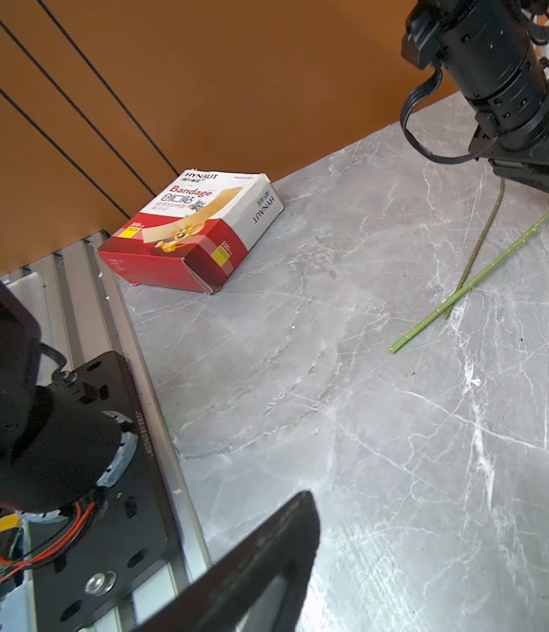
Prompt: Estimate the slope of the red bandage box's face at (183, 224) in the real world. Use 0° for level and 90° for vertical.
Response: 1°

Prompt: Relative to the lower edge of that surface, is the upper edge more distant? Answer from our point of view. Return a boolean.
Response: true

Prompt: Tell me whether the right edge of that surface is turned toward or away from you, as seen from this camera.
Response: toward

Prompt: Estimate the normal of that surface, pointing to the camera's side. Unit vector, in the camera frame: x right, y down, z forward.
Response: (-0.46, -0.60, -0.65)

